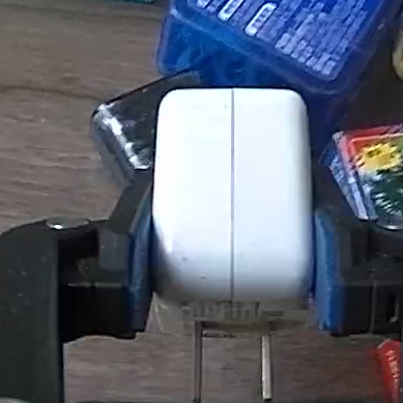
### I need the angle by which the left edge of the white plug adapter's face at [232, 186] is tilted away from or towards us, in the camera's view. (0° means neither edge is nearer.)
away by 1°

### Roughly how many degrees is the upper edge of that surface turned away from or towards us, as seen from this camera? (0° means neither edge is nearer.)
away by 21°

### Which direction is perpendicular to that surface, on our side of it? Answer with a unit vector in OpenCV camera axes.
x=-0.06, y=-0.34, z=-0.94

